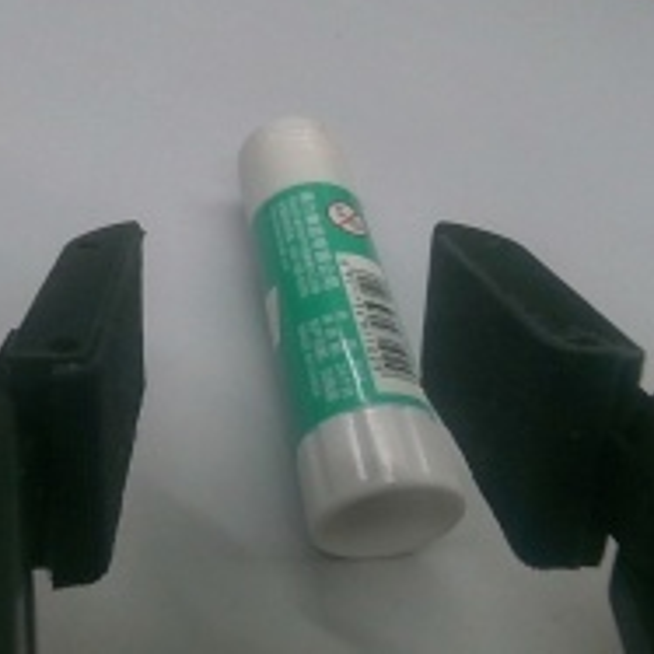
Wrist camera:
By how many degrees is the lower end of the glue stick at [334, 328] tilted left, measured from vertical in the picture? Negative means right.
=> -16
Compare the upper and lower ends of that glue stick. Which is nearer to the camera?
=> the lower end
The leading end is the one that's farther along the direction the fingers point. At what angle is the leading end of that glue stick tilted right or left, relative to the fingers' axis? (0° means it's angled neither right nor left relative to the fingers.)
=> 6° left
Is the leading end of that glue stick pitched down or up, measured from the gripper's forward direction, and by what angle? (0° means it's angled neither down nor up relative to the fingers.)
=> 25° up
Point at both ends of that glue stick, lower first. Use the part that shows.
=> [397, 555] and [276, 121]
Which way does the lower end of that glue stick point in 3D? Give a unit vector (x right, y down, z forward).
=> (0.20, 0.76, -0.62)
